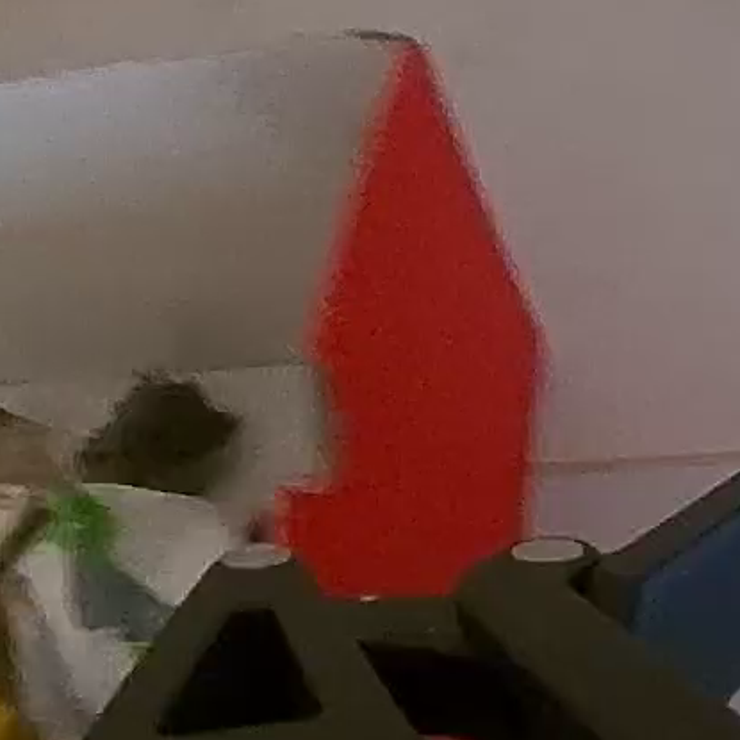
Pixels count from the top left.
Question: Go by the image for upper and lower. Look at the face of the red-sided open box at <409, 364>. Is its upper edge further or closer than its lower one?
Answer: further

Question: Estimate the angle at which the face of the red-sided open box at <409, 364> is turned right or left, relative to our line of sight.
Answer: 65° right

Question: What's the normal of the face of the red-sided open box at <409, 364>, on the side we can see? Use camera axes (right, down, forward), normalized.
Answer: (0.89, -0.09, -0.44)

